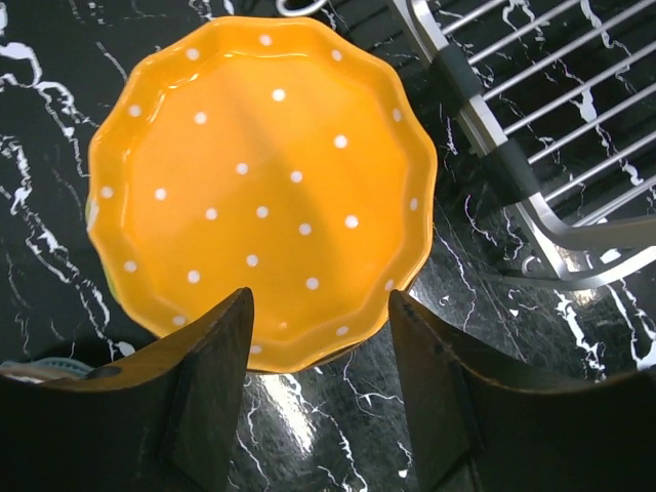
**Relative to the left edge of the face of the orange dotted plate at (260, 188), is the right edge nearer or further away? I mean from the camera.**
Nearer.

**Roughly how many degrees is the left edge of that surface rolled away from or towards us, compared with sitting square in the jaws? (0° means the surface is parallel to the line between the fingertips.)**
Away by 5°.

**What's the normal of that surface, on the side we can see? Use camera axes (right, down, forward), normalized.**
(-0.09, 0.00, -1.00)

